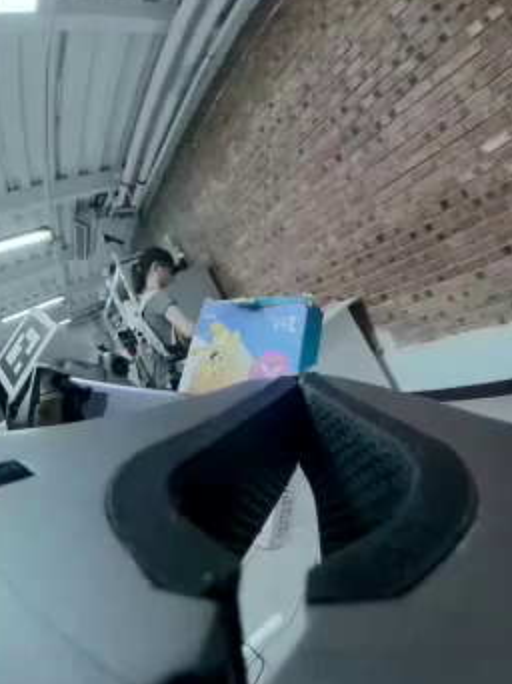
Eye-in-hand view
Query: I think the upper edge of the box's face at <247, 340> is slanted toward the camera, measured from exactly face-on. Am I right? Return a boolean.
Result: False
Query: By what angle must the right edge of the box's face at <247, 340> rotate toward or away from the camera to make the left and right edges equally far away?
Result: Turn it away from the camera by 32°
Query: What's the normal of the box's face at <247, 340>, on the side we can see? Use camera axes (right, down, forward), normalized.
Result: (-0.50, -0.18, -0.85)
